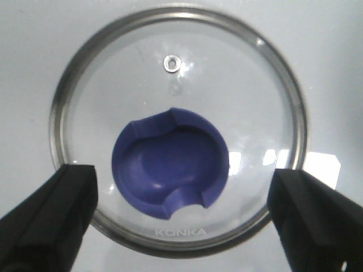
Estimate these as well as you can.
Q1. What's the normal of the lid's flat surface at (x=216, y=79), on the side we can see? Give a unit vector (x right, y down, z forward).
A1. [-0.05, 0.23, -0.97]

